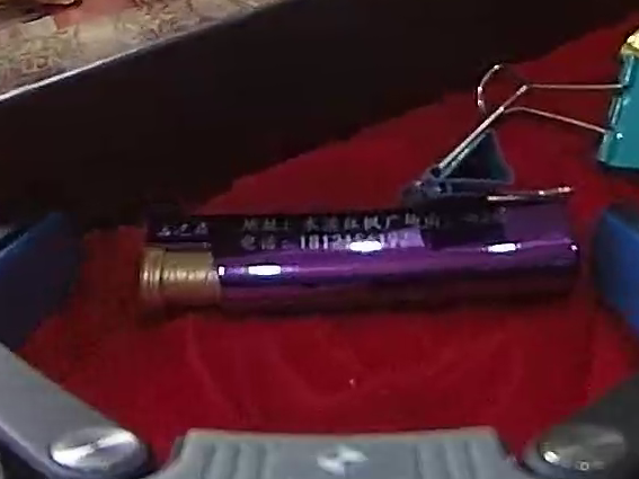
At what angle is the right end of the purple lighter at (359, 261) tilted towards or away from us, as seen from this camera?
towards by 1°
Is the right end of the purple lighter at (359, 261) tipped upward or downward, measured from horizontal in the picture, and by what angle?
up by 4°
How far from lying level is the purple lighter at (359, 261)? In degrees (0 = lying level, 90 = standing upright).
1°
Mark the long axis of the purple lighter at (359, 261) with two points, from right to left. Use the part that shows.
(577, 239) and (140, 270)
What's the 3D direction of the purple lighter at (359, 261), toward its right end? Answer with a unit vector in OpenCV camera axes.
x=1.00, y=-0.07, z=-0.06
